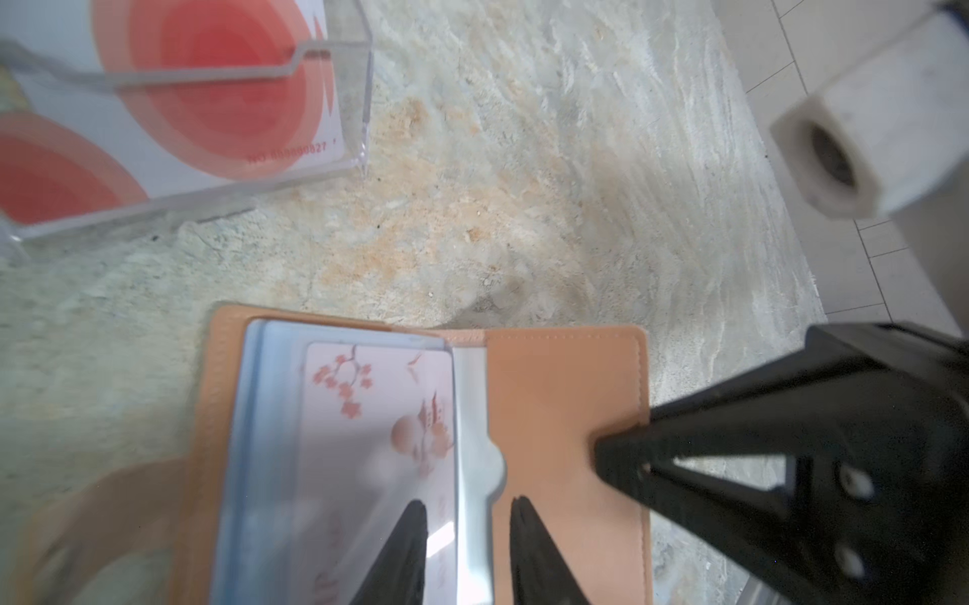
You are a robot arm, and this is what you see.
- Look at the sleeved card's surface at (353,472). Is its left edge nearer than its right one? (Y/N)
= Y
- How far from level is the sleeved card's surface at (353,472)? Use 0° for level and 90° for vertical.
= 1°
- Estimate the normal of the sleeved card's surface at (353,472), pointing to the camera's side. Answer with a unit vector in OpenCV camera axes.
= (0.56, -0.22, -0.80)
